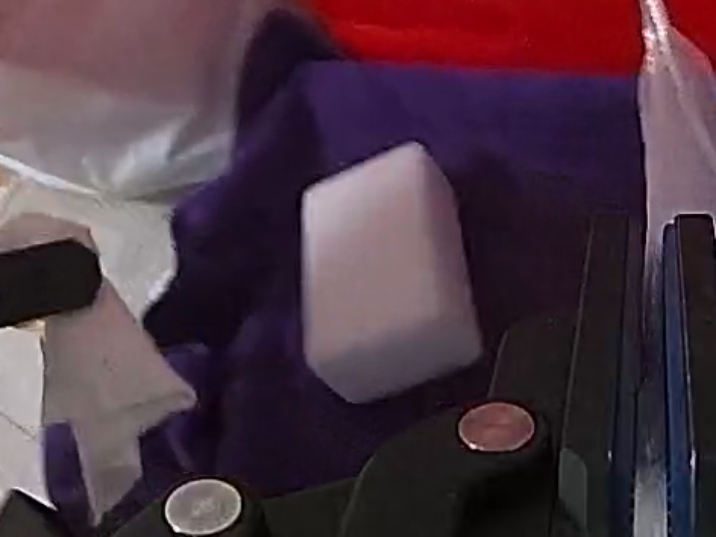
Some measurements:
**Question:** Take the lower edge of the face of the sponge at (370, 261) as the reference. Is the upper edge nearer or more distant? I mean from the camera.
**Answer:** more distant

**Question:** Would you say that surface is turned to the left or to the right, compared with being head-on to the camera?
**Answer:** to the left

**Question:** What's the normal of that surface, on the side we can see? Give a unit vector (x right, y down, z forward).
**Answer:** (-0.54, -0.51, -0.67)

